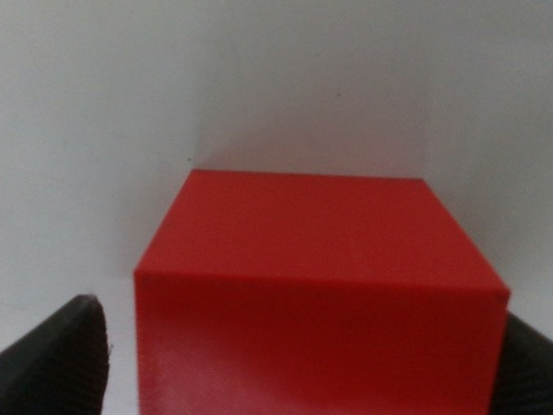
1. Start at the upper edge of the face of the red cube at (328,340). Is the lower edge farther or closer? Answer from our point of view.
Farther.
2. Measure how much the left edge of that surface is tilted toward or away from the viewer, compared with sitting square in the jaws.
Away by 1 degree.
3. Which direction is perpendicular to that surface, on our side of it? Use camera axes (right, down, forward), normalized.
x=0.03, y=0.34, z=-0.94
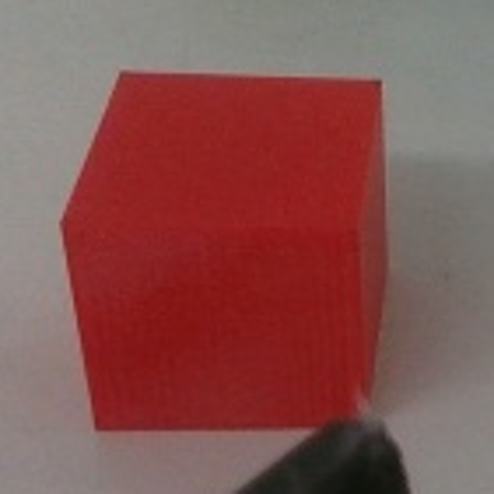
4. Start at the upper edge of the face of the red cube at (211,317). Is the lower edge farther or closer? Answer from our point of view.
Farther.
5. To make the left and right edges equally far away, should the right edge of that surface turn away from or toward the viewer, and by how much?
Turn it away from the viewer by 9 degrees.
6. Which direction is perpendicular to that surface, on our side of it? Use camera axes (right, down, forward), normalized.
x=-0.11, y=0.64, z=-0.76
